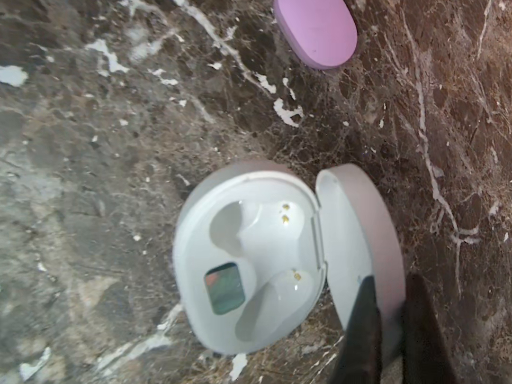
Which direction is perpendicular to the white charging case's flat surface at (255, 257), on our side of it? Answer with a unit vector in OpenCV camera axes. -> [0.22, 0.44, -0.87]
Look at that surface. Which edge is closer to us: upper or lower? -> the upper edge
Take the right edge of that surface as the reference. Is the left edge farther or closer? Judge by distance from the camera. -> closer
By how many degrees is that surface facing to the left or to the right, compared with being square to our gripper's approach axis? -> 33 deg to the right
